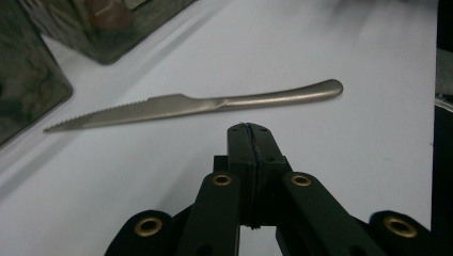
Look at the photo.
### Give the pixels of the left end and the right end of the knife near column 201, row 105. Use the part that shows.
column 42, row 122 and column 342, row 91

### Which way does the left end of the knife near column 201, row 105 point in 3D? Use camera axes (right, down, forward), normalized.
x=-0.98, y=0.12, z=-0.16

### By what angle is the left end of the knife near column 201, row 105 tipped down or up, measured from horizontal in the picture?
down by 6 degrees

